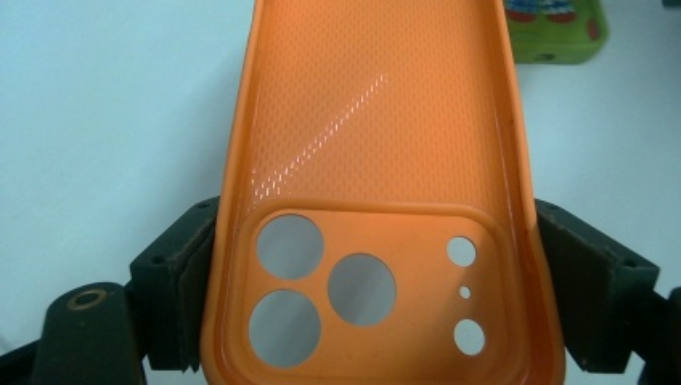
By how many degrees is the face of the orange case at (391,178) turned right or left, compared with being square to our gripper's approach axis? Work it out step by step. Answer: Normal (right, down, forward): (0.02, -0.35, -0.94)
Fingers: (0.00, -0.30, 0.95)
Result: right by 2°
